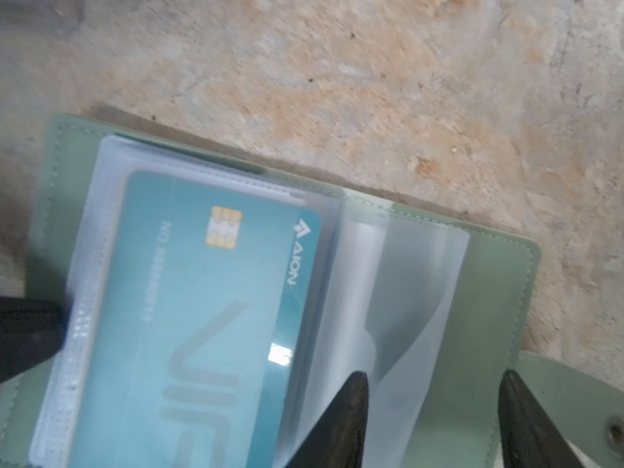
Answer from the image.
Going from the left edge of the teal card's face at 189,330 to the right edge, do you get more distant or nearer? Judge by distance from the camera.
nearer
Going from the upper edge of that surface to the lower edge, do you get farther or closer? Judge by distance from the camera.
farther
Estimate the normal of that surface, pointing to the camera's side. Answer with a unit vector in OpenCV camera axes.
(-0.19, 0.08, -0.98)
